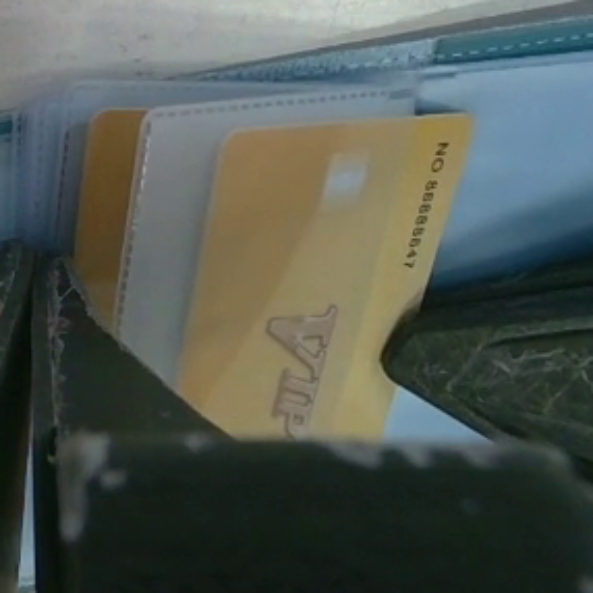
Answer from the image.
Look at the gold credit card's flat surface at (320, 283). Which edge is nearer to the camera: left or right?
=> left
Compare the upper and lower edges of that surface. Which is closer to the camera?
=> upper
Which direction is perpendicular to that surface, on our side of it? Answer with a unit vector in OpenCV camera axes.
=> x=0.42, y=0.55, z=-0.72
